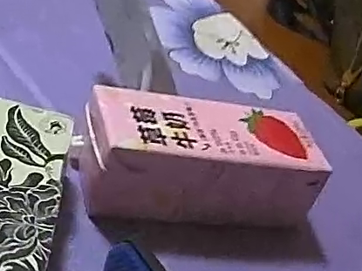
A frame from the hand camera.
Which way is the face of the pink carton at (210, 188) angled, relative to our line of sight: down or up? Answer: down
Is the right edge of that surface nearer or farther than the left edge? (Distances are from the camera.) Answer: farther
